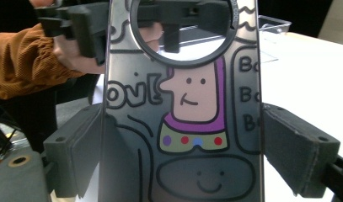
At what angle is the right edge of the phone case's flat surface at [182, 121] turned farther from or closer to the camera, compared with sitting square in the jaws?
4° closer
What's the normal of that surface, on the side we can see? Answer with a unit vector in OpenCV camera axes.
[-0.03, -0.07, -1.00]
